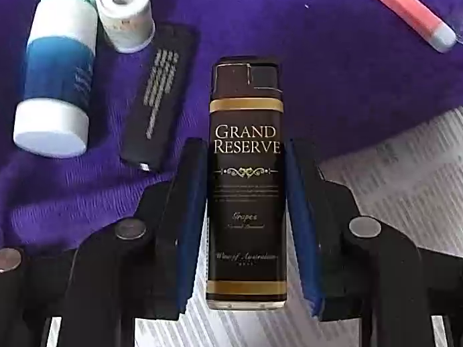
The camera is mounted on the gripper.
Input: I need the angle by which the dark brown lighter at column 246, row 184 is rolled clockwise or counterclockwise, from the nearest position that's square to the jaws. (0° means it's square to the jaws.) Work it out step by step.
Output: Ends: upper column 249, row 57; lower column 242, row 309
Axis, lower to upper (right, down, forward): x=0.04, y=-0.99, z=0.15
Fingers: x=0.02, y=-0.55, z=0.84
Result: CW by 2°
